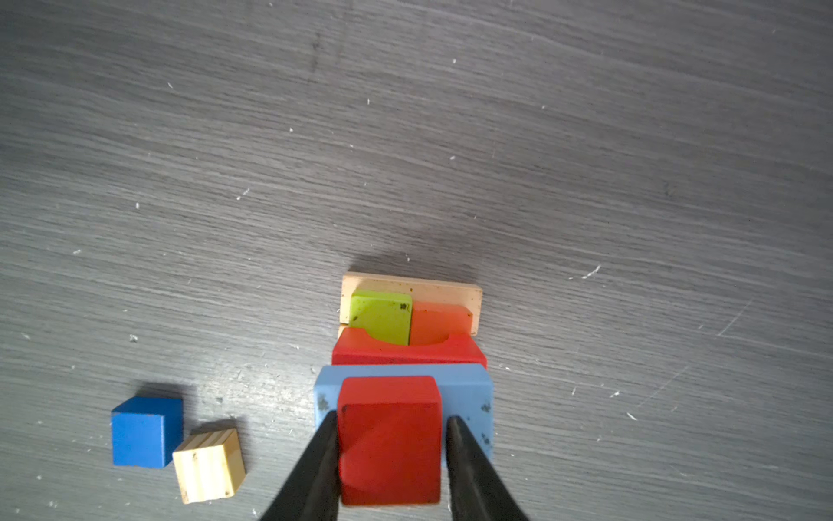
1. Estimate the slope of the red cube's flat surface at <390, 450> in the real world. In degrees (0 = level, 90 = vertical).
3°.
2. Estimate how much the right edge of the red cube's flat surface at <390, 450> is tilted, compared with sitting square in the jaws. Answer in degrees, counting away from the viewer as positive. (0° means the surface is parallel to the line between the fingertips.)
1
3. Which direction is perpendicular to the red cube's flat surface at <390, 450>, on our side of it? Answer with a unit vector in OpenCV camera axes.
(0.08, 0.07, -0.99)
